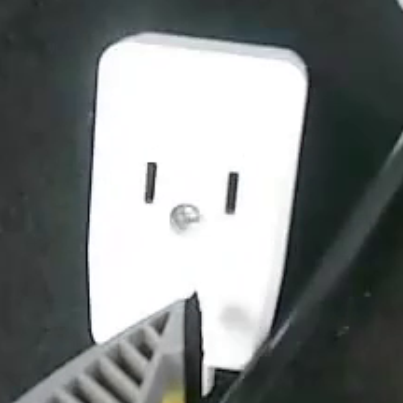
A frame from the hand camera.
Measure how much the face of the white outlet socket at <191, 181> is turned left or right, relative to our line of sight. left by 7°
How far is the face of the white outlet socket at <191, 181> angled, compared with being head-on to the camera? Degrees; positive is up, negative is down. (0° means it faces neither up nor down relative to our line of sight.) -9
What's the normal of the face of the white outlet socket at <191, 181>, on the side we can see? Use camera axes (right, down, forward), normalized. x=-0.12, y=0.18, z=-0.98
